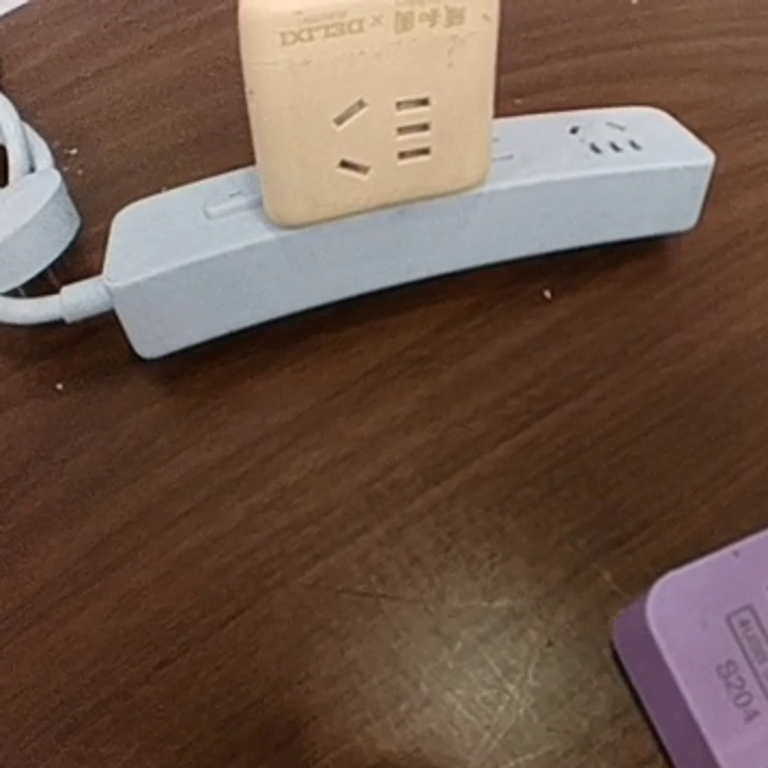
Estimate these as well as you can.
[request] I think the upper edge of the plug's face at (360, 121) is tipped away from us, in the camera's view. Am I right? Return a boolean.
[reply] False
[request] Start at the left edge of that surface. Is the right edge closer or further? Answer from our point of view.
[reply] Further
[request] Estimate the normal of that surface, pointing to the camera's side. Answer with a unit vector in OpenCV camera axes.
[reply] x=0.24, y=0.65, z=-0.73
